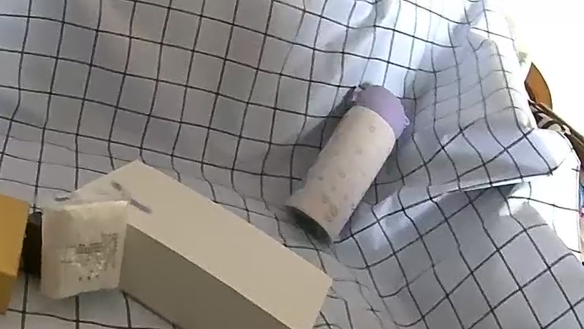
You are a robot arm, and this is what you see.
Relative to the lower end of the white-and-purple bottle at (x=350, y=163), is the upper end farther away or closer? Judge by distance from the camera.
Farther away.
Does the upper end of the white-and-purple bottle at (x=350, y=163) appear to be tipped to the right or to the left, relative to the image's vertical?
Right.
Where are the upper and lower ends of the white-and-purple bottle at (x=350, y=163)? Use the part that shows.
(x=390, y=92) and (x=306, y=233)
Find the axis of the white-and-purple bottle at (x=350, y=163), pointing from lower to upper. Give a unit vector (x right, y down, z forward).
[0.52, -0.76, 0.39]
